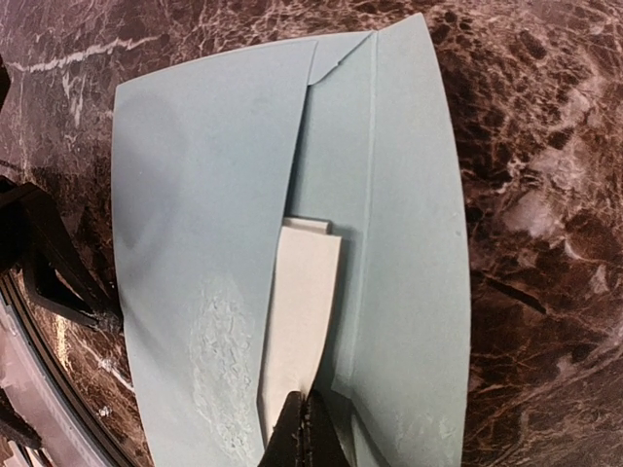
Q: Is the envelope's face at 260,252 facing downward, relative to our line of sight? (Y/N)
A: Y
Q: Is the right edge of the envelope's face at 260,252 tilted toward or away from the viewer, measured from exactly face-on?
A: Toward the viewer.
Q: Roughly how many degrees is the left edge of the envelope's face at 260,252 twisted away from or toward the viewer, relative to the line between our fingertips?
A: Away from the viewer by 28 degrees.
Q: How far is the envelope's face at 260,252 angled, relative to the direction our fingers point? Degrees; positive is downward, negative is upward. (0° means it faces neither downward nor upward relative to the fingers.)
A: -18
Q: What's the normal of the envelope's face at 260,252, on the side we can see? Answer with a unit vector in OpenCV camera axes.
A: (-0.45, 0.11, -0.89)
